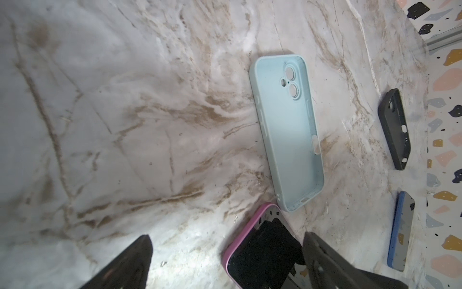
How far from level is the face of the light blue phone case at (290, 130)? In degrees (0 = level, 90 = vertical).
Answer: 1 degree
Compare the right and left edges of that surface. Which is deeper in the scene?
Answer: Right
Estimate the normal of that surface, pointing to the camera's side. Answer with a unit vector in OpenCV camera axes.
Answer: (0.51, -0.05, -0.86)
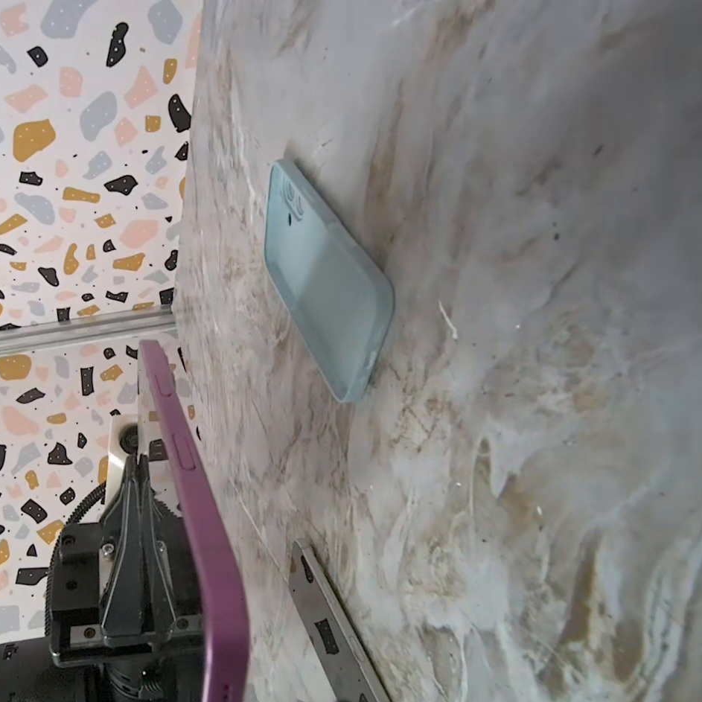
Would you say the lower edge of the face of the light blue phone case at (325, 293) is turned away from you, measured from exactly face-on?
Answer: Yes
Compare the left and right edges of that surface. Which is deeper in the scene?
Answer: Left
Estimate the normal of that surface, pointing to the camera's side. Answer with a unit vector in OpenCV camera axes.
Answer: (-0.89, 0.10, -0.45)
